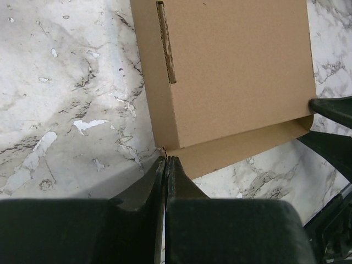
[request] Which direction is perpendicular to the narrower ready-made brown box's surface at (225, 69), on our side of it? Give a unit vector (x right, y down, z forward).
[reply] [0.54, -0.04, -0.84]
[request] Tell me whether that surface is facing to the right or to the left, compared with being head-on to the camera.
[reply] right
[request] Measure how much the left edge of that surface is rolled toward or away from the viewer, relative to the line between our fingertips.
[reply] 33 degrees toward
